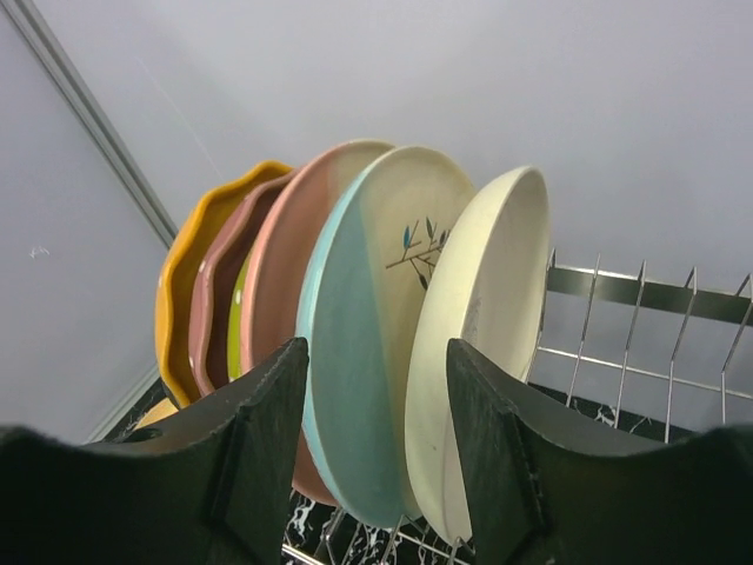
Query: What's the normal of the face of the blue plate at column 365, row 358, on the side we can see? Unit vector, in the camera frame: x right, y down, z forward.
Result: [0.83, -0.04, -0.56]
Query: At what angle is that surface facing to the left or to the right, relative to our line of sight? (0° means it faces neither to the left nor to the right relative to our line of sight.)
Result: 55 degrees to the right.
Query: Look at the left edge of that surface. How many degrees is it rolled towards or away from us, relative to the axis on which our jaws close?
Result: 57 degrees towards us.
